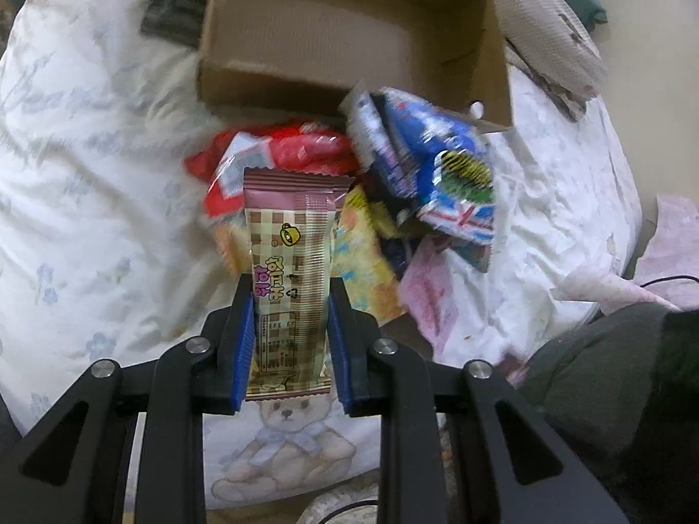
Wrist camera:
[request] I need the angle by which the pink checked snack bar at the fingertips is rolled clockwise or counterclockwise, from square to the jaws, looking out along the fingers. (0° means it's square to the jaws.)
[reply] 0°
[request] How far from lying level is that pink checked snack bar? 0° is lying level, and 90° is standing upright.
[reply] 26°
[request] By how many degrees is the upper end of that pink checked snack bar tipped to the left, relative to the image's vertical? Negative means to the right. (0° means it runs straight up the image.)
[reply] 0
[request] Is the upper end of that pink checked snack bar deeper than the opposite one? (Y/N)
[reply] N
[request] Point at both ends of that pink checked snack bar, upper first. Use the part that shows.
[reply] x=292, y=169 and x=291, y=398
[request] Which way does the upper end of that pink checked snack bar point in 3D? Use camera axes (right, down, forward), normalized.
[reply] (0.05, -0.95, -0.32)
